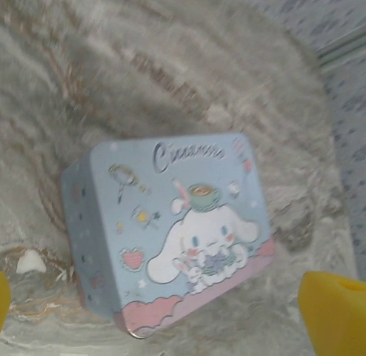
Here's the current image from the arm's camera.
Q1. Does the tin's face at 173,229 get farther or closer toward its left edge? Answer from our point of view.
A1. Closer.

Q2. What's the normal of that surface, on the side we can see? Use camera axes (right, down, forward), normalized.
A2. (0.64, -0.21, -0.74)

